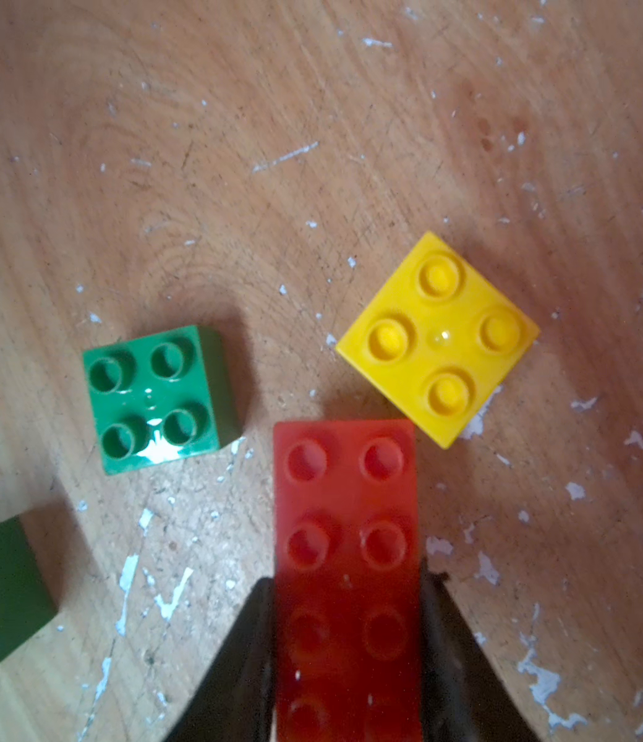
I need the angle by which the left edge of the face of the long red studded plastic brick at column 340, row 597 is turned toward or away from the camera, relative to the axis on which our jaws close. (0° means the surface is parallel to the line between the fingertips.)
Toward the camera by 2°

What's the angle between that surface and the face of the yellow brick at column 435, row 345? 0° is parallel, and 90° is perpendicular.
3°

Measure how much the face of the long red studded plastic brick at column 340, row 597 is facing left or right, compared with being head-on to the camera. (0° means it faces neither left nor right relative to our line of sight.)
0°

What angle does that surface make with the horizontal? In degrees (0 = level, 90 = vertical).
6°

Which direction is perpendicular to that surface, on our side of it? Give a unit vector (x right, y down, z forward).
[-0.04, -0.10, -0.99]

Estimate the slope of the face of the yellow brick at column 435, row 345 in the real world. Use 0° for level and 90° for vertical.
4°

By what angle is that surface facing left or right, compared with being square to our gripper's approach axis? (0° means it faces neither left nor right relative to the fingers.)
Left by 1°

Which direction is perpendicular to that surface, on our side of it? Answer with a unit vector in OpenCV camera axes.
[-0.08, -0.07, -0.99]

